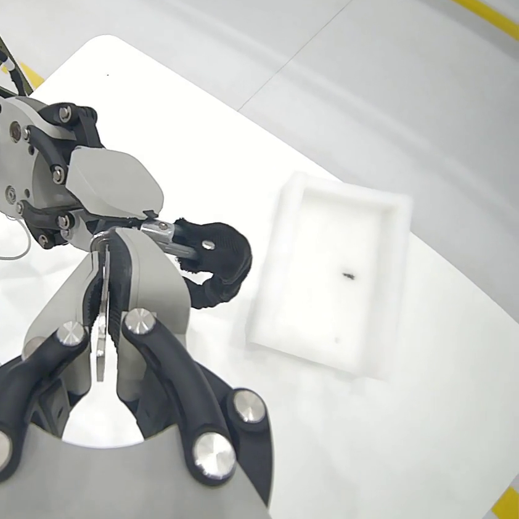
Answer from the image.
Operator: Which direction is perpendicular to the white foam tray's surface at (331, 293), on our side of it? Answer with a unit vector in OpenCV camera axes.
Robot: x=0.22, y=-0.20, z=-0.96
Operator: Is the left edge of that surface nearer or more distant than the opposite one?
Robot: Nearer
